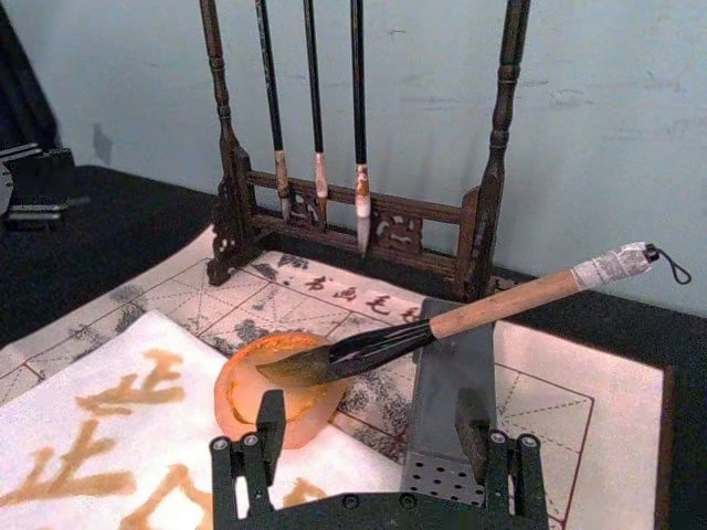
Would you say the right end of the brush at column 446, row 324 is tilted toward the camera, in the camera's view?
yes
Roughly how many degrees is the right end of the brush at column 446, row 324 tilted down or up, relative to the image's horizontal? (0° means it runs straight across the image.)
19 deg up
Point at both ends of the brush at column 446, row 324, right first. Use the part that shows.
column 657, row 251 and column 262, row 386
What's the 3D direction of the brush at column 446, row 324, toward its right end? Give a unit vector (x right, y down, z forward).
(0.81, -0.37, -0.45)
